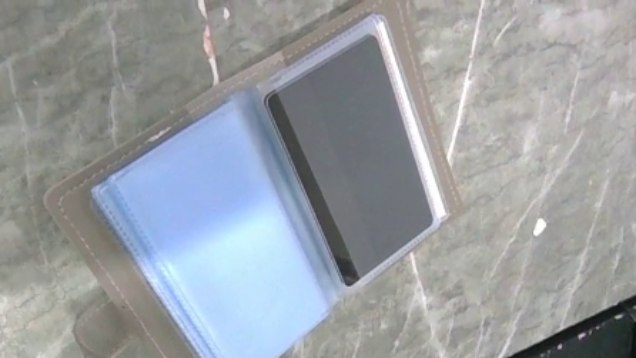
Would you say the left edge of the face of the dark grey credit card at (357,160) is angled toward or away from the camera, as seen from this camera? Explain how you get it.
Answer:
Normal (right, down, forward): [0.54, 0.09, -0.84]
Result: toward
